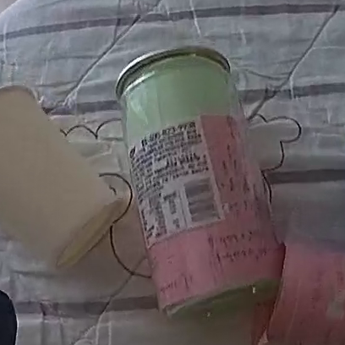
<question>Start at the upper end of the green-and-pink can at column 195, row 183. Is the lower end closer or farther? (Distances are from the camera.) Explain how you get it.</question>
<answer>Ends: lower column 232, row 315; upper column 160, row 51
Axis, upper to lower (right, down, forward): [0.23, 0.90, -0.37]
Result: Closer</answer>
